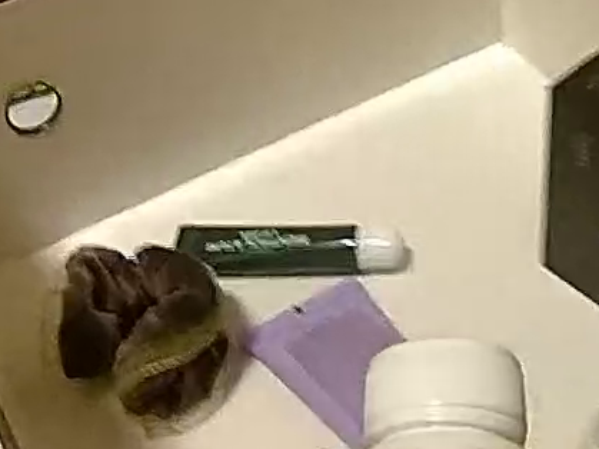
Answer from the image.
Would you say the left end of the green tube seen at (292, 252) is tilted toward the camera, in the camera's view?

no

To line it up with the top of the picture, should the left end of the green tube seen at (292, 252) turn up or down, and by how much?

0 degrees

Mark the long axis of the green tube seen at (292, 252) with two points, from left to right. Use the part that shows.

(176, 251) and (408, 253)

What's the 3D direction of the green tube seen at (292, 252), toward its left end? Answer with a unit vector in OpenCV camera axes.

[-0.98, 0.00, 0.18]

